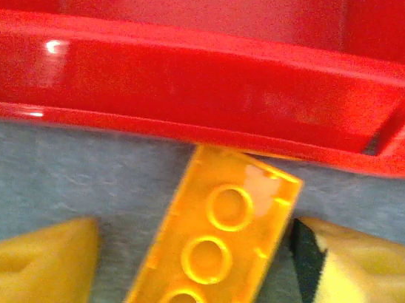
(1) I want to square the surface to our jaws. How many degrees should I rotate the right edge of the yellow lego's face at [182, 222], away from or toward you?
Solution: turn it 2 deg toward me
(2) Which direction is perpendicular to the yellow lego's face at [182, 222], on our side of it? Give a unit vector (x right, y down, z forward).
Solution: (0.04, 0.02, -1.00)
